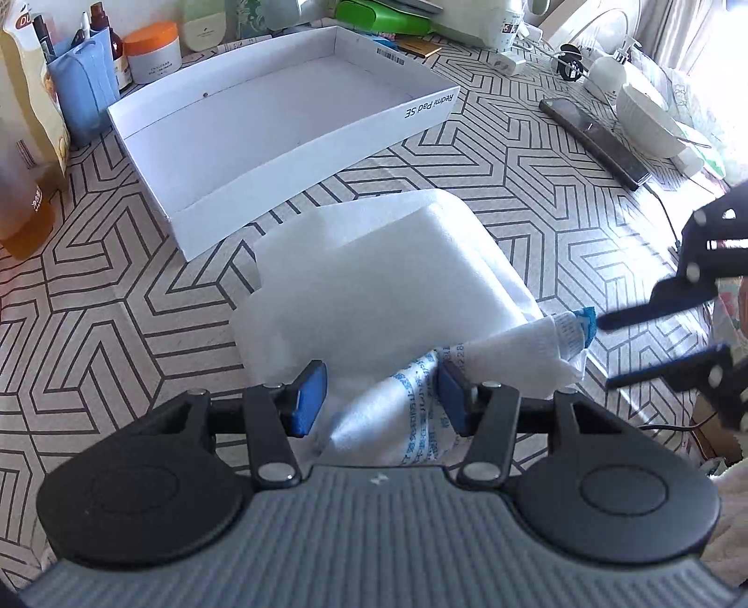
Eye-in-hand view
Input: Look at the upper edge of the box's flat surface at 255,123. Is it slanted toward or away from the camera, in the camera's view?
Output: away
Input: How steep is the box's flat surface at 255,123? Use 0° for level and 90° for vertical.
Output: 1°
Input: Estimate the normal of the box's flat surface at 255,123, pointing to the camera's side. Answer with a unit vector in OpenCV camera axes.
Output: [0.16, -0.42, -0.89]
